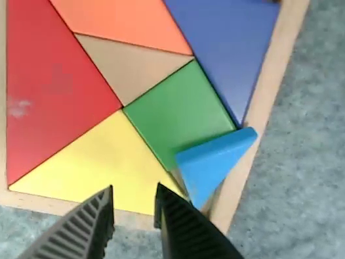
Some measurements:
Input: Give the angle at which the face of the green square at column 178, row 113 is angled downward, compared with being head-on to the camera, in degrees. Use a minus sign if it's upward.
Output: 20
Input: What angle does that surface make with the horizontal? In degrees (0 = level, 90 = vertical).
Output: 2°.
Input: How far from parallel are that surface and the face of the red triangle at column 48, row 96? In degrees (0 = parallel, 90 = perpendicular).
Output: 2°.
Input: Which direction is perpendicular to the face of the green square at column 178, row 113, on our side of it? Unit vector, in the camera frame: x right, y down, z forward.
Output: x=0.08, y=0.39, z=-0.92
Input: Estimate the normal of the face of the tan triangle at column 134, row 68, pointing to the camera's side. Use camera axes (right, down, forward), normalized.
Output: x=0.07, y=0.35, z=-0.94
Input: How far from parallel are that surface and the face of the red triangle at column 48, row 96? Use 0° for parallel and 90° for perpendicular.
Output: 3°.
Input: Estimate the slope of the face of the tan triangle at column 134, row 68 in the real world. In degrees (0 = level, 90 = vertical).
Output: 4°.
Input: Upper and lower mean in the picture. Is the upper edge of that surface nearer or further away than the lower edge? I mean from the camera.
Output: Nearer.
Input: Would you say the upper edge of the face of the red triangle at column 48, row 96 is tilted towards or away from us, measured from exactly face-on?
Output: Towards us.
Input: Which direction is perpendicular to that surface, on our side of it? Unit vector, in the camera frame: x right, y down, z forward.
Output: x=0.05, y=0.39, z=-0.92
